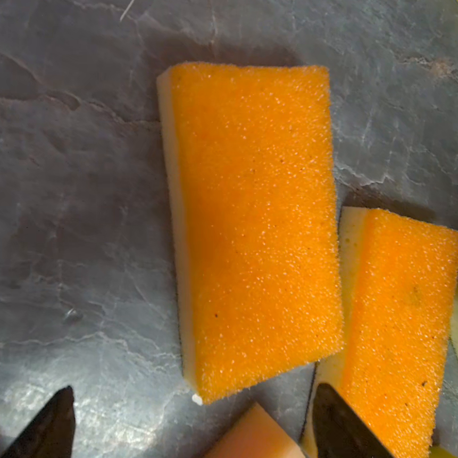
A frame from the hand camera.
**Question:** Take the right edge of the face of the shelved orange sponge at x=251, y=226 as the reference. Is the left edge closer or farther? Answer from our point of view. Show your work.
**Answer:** Normal (right, down, forward): x=0.48, y=0.10, z=-0.87
Result: Closer.

